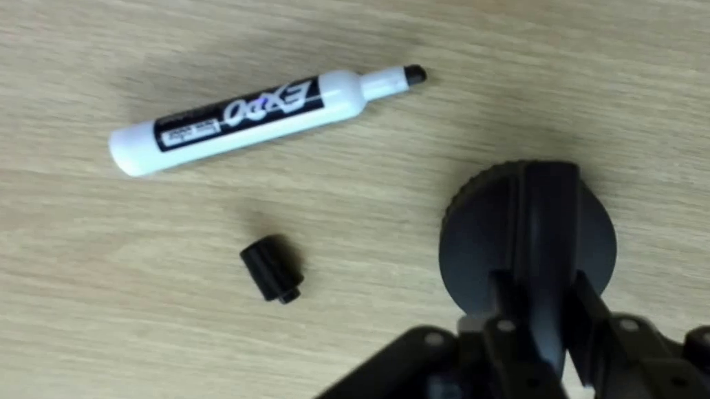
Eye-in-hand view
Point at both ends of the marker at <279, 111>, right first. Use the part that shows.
<425, 70> and <113, 158>
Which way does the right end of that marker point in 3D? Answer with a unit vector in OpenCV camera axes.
[0.94, -0.26, -0.22]
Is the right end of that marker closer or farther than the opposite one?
Closer.
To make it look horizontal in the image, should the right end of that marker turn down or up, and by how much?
Turn it down by 16 degrees.
